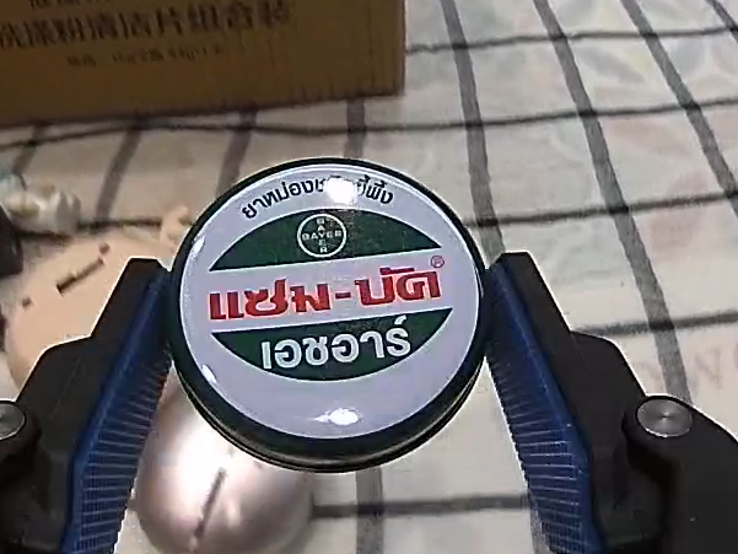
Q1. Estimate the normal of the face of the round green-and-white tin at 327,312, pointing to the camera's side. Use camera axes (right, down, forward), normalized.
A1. (0.05, -0.40, -0.92)

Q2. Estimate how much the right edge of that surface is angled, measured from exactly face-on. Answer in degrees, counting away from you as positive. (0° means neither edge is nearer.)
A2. 0

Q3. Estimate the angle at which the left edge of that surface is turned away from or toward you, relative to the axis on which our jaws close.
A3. 0°

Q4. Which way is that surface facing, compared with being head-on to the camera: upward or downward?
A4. upward

